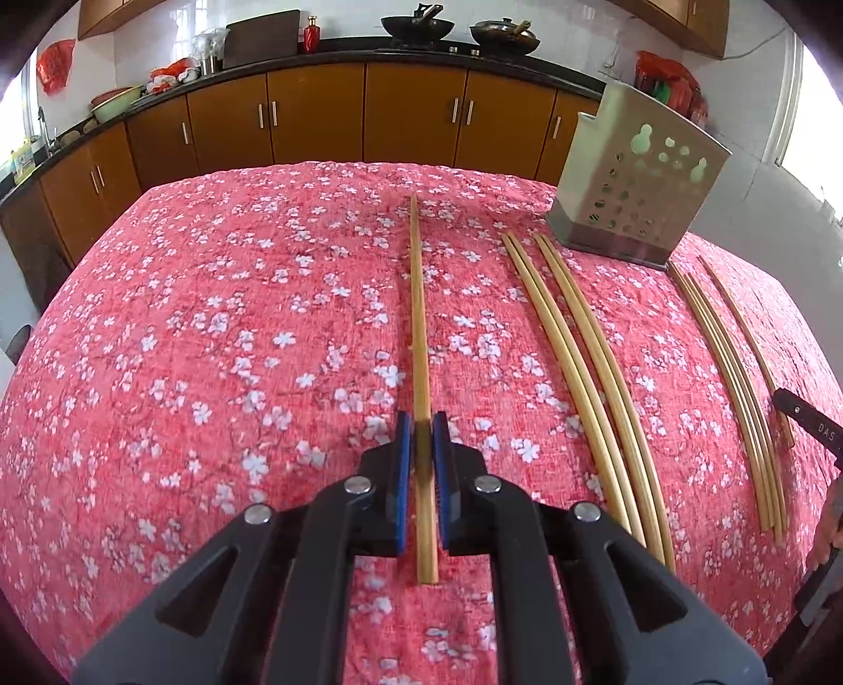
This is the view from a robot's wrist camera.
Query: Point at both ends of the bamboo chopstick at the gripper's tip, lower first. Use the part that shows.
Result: (429, 584) and (413, 195)
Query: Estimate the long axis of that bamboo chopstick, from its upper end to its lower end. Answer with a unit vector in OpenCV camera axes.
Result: x=0.04, y=0.78, z=-0.63
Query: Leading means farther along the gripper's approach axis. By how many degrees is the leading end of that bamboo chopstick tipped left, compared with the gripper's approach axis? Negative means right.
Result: 2
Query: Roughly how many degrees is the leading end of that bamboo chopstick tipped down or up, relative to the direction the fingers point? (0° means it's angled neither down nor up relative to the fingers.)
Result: 36° up
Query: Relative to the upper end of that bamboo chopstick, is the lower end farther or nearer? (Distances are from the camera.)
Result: nearer
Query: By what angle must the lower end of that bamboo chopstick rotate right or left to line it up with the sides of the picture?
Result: turn it 2° left
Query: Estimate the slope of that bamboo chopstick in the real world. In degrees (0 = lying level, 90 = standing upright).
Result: 0°
